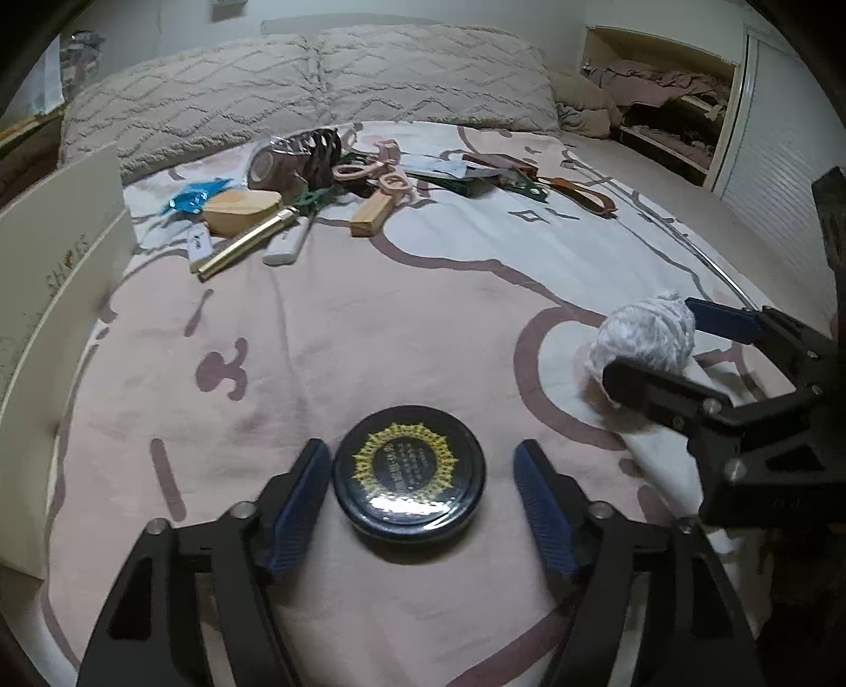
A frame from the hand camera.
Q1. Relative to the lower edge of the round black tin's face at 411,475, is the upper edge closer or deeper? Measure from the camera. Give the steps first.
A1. Normal (right, down, forward): [-0.02, -0.67, -0.75]
Result: Deeper.

